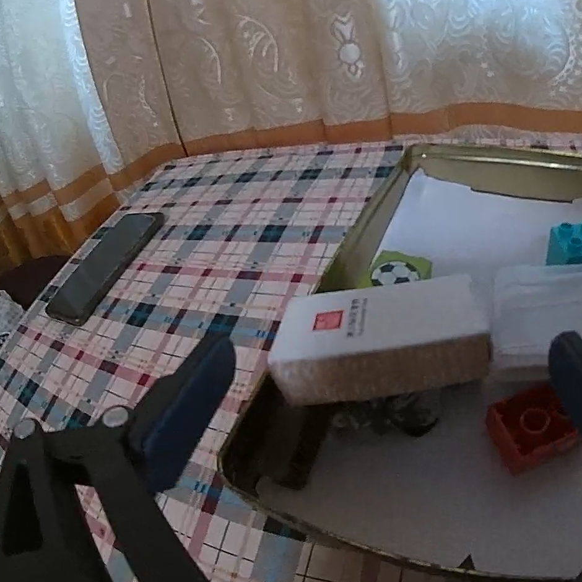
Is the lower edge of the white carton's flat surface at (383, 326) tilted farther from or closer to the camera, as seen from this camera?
Closer to the camera
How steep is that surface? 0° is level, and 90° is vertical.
6 deg
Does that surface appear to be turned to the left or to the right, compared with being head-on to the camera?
To the left
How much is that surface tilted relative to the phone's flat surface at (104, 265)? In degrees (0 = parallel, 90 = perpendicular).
9 deg
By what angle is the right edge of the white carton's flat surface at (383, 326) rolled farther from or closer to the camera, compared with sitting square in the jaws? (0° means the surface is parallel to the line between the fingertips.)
Closer to the camera by 11 deg
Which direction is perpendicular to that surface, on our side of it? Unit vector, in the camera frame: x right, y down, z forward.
(-0.32, -0.77, -0.56)
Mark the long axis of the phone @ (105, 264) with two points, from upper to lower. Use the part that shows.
(156, 205) and (60, 327)
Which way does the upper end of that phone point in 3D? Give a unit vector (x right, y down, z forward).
(0.29, -0.72, 0.63)
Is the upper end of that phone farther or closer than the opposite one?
Farther
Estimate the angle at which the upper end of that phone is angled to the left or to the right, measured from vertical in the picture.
To the right by 38 deg
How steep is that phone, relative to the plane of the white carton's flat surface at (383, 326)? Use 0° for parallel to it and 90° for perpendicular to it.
6 deg
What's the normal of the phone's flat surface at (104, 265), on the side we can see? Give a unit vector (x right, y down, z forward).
(-0.26, -0.69, -0.68)
